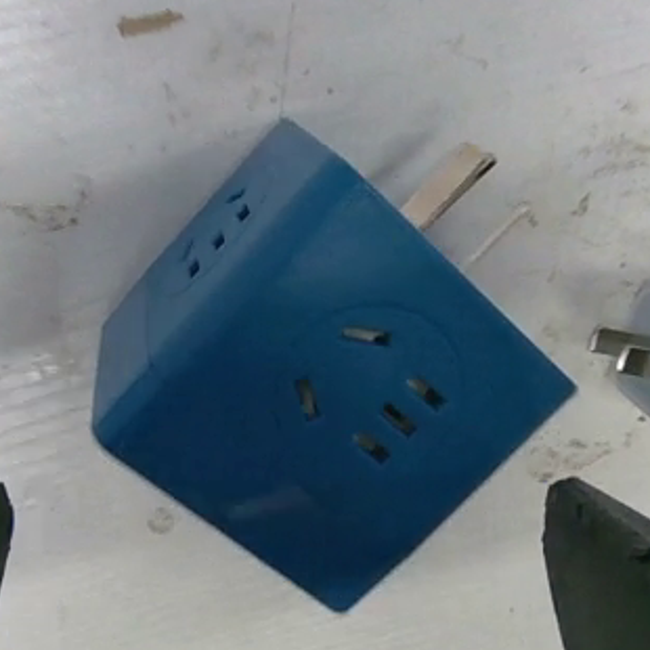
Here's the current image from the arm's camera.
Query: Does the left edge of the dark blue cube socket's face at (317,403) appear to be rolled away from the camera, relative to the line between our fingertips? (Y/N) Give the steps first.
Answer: Normal (right, down, forward): [0.17, 0.29, -0.94]
Line between the fingertips: [1.00, 0.01, 0.01]
Result: N
